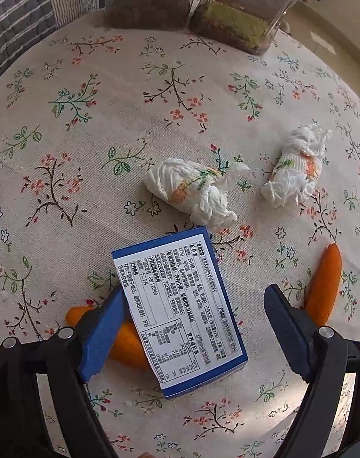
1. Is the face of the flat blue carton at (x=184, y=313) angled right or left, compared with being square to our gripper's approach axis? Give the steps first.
Normal (right, down, forward): [0.20, -0.23, -0.95]
Fingers: [0.06, -0.25, 0.97]
Result: right
